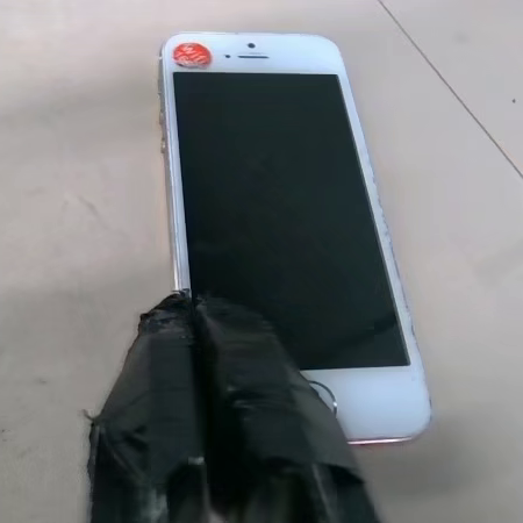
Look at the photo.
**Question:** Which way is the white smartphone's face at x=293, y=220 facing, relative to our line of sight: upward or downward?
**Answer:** Upward

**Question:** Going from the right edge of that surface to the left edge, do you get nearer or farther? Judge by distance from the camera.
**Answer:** Nearer

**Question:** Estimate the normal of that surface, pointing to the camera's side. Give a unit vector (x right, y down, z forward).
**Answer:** x=0.27, y=-0.42, z=-0.86

